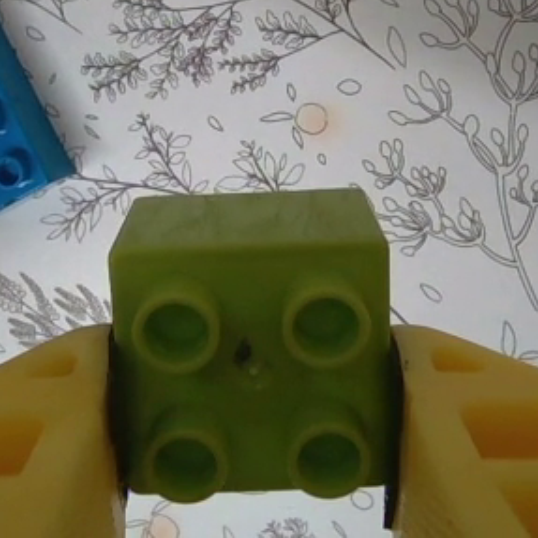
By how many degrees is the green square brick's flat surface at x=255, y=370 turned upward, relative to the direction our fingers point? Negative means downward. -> 21
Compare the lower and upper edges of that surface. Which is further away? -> Lower.
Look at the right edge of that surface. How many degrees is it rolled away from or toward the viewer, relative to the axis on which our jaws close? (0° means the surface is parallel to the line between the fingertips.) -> Toward by 1°.
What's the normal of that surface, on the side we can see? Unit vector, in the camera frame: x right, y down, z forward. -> x=0.02, y=0.31, z=-0.95
